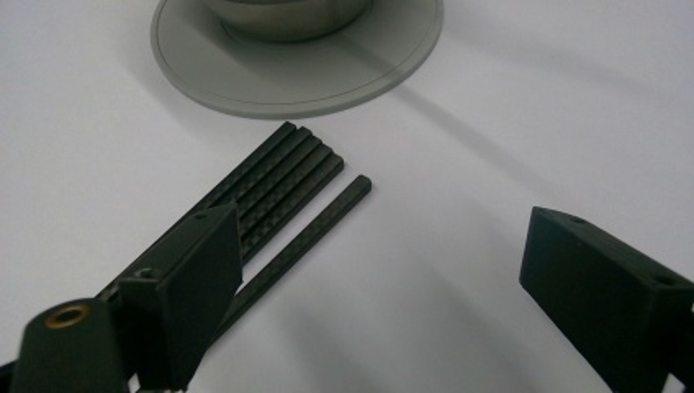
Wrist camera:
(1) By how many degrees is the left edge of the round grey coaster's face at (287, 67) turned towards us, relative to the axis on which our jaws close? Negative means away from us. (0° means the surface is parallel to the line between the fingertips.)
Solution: -3
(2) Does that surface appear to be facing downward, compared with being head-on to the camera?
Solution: no
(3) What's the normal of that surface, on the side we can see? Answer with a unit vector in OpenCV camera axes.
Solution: (-0.04, -0.47, -0.88)
